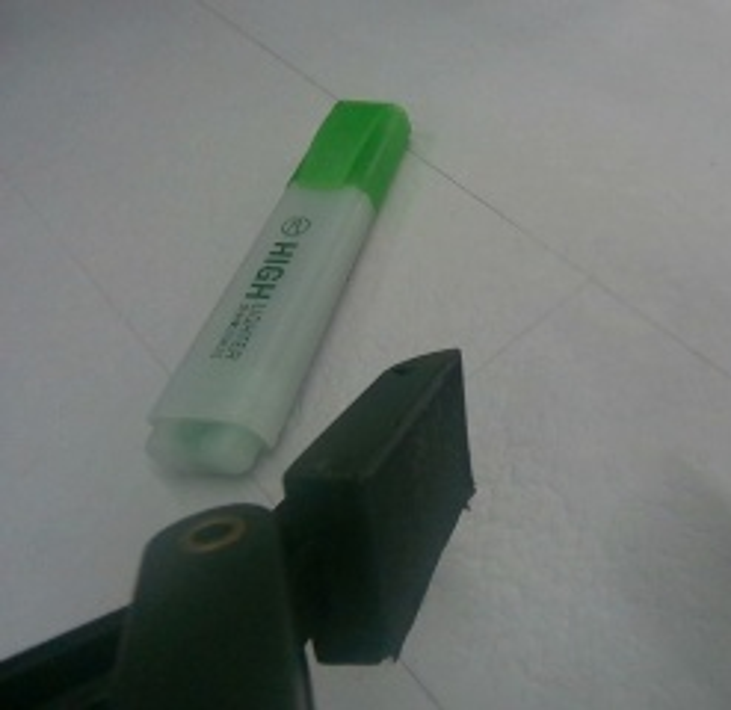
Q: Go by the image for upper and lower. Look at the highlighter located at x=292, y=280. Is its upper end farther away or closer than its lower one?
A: Farther away.
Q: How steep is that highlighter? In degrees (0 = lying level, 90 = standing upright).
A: 1°.
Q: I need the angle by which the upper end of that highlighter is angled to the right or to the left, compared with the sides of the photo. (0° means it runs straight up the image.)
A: 27° to the right.
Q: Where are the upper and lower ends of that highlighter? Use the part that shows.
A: x=386, y=100 and x=193, y=473
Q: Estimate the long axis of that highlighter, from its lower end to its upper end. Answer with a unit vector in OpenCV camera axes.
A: (0.30, -0.81, 0.50)
